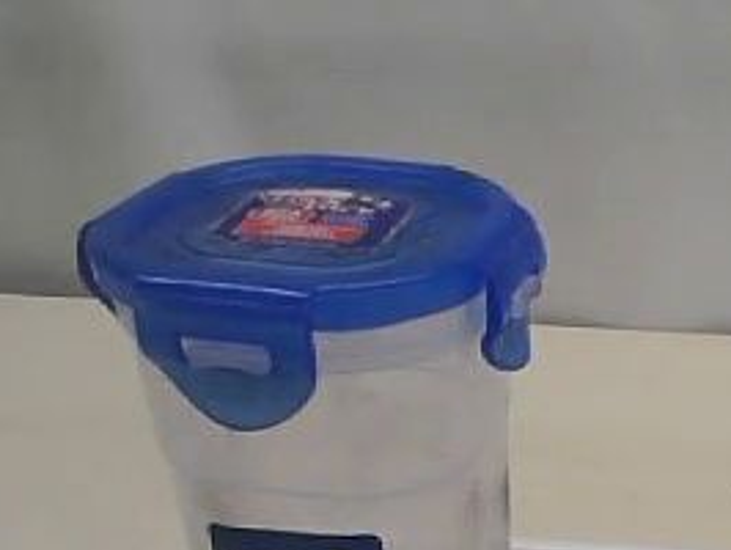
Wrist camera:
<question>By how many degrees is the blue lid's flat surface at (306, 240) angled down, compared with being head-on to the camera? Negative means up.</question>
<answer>-71</answer>
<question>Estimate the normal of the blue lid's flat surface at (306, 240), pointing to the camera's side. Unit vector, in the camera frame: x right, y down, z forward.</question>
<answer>x=-0.06, y=-0.94, z=-0.35</answer>
